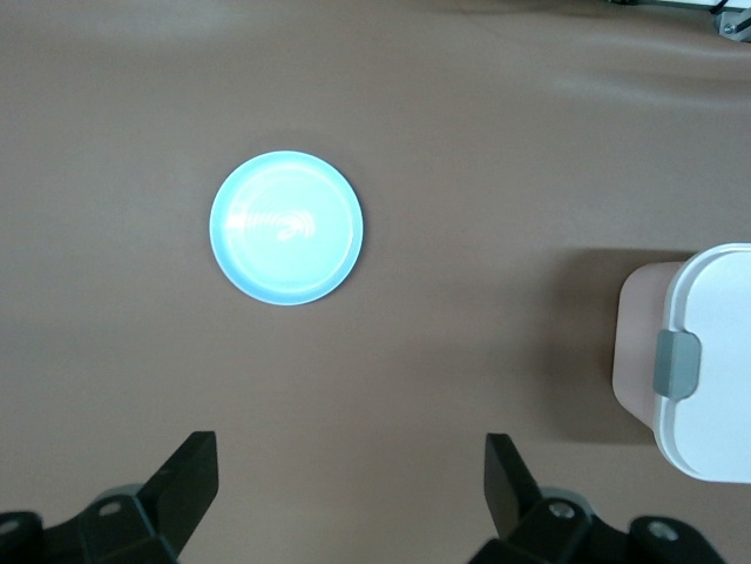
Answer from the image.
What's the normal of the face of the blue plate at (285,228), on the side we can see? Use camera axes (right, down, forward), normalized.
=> (0.03, 0.07, -1.00)
